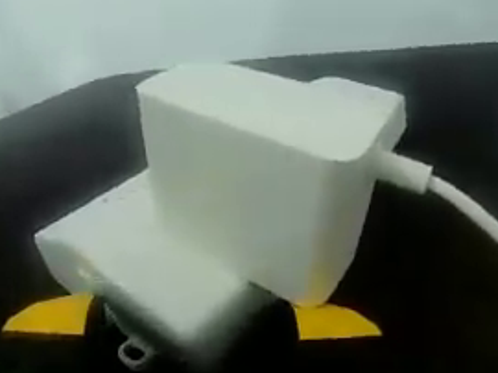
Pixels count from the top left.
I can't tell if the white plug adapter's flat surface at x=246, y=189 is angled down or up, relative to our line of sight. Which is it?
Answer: down
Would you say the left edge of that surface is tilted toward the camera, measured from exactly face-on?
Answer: no
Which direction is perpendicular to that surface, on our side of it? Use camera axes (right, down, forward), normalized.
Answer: x=-0.54, y=0.51, z=-0.67
